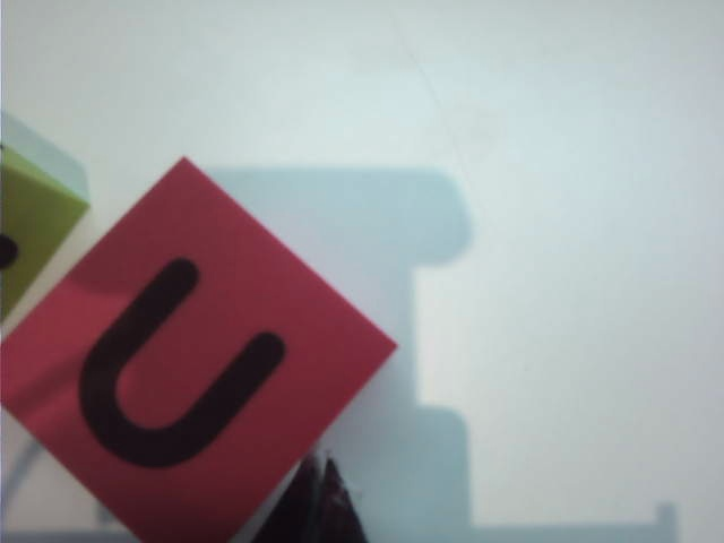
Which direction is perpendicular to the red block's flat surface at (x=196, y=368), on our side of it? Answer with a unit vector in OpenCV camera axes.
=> x=-0.01, y=-0.07, z=-1.00
